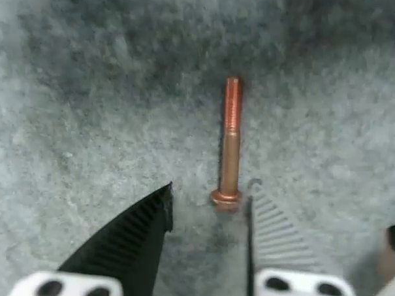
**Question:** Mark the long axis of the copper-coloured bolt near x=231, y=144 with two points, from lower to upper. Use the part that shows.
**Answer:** x=227, y=211 and x=236, y=76

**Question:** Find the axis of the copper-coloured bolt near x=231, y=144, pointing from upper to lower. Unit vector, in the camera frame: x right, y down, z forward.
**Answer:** [-0.03, 0.96, 0.26]

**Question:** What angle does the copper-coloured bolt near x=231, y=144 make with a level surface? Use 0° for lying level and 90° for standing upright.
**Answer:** 2 degrees

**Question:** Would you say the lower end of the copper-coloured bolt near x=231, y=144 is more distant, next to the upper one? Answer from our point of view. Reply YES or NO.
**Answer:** YES

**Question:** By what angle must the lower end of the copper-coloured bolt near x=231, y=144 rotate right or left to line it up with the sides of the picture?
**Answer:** turn it 4 degrees right

